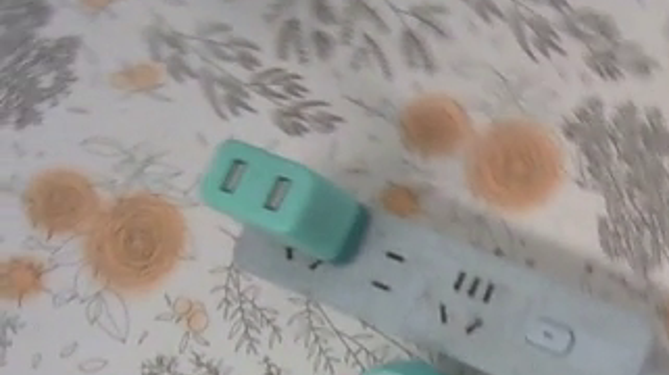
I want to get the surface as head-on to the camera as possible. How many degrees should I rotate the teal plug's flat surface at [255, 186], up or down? Turn it down by 23 deg
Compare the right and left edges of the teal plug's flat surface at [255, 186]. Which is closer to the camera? Right
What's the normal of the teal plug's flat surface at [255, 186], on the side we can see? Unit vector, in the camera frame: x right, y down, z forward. (-0.42, -0.34, -0.84)
